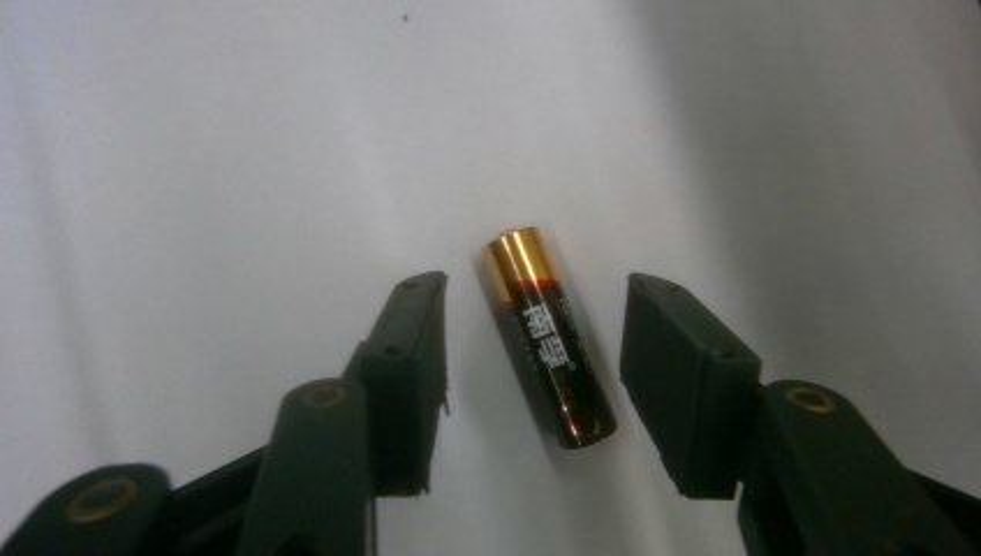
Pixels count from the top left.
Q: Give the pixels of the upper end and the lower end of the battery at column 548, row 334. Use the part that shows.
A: column 505, row 231 and column 592, row 443
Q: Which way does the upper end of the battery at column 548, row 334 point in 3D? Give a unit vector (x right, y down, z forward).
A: [-0.36, -0.91, 0.20]
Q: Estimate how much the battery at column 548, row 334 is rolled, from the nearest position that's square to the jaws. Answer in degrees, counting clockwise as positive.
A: -24
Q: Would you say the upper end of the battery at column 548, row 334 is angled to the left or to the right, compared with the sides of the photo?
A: left
